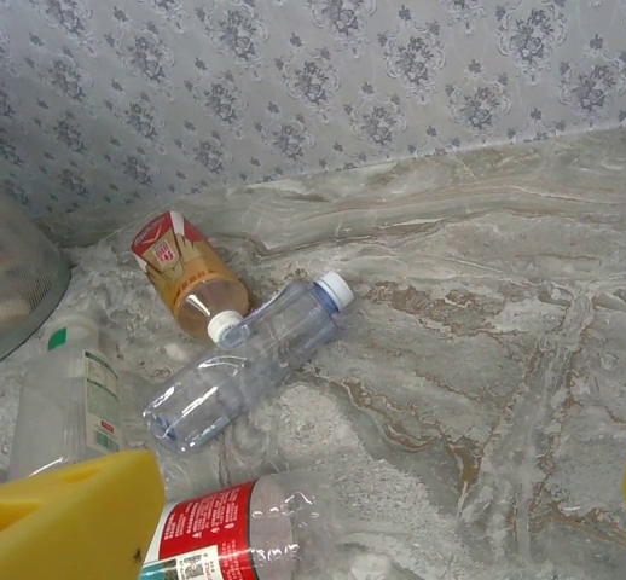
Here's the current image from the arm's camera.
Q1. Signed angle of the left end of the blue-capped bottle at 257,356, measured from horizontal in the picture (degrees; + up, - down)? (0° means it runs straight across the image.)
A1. -40

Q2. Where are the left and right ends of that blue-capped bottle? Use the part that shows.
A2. 156,439 and 345,282

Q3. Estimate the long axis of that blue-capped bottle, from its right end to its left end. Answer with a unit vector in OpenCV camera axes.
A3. x=-0.76, y=0.63, z=-0.15

